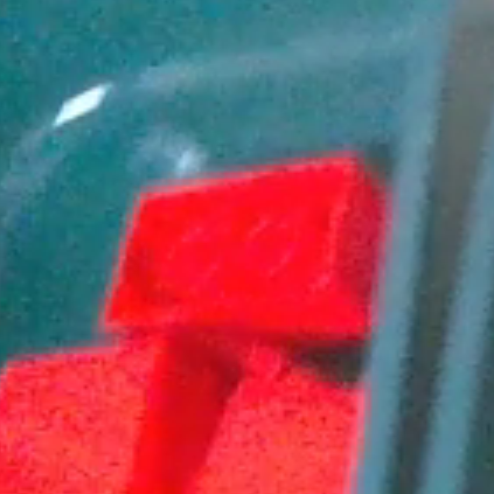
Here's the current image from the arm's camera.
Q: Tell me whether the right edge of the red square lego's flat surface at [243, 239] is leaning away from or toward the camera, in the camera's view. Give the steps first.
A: Normal (right, down, forward): x=-0.58, y=-0.38, z=-0.72
Result: Toward.
